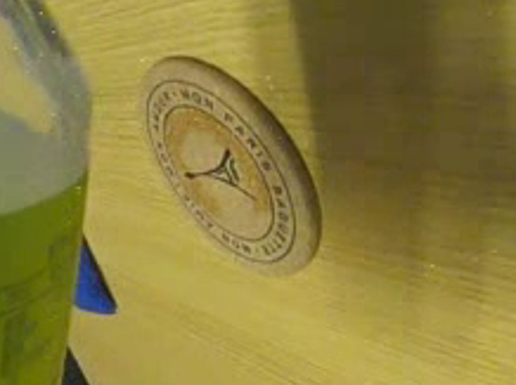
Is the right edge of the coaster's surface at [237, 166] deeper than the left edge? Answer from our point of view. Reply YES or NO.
NO
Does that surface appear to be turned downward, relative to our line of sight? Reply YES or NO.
YES
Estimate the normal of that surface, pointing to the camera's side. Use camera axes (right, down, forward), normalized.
[-0.72, 0.54, -0.43]
